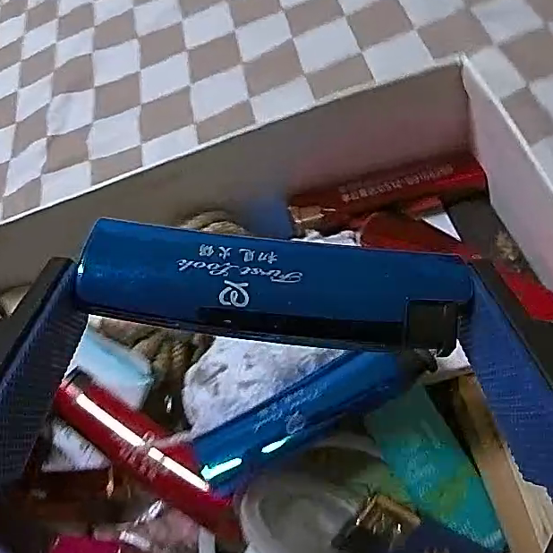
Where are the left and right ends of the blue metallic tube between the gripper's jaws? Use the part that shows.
(77, 257) and (471, 310)

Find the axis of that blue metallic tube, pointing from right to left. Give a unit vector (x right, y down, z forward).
(-0.99, -0.13, 0.00)

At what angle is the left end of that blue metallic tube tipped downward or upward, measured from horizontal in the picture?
8 degrees upward

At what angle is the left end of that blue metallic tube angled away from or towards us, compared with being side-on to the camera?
0 degrees

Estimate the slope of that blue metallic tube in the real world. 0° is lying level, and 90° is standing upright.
19 degrees

